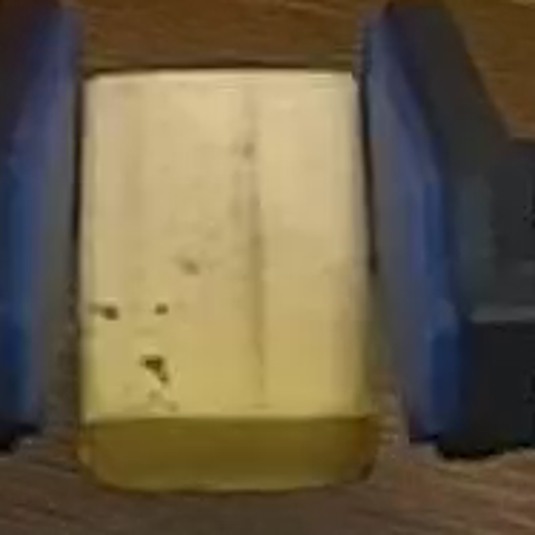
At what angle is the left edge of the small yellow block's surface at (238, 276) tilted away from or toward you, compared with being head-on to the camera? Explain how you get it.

Normal (right, down, forward): x=0.02, y=-0.48, z=-0.88
Result: 1° toward me

